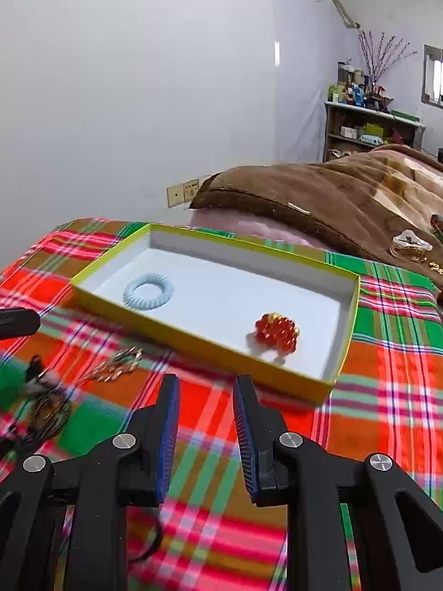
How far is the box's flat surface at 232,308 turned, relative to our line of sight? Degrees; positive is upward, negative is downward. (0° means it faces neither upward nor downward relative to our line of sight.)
48

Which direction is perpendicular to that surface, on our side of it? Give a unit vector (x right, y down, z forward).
x=-0.02, y=-0.77, z=-0.63

